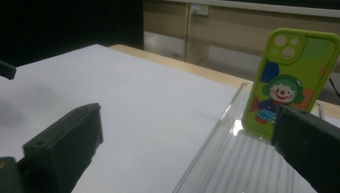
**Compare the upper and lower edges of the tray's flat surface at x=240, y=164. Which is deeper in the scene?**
the upper edge

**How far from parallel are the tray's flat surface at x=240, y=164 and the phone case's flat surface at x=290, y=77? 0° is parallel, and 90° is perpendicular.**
79°

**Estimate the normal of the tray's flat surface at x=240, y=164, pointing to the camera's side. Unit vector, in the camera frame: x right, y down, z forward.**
[0.00, -0.84, -0.54]

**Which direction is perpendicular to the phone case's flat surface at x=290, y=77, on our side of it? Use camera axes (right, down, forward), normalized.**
[-0.52, 0.29, -0.80]

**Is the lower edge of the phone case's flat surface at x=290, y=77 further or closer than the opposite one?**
further

